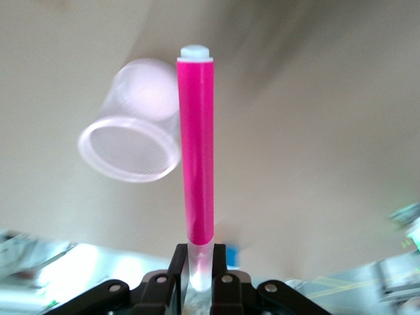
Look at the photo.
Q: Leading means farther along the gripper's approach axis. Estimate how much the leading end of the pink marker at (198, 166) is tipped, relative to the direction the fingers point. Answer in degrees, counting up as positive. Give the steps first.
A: Ends: lower (202, 290); upper (195, 45)
Axis, upper to lower (right, down, forward): [0.00, 0.90, 0.43]
Fingers: [0.03, -0.08, 1.00]
Result: -69
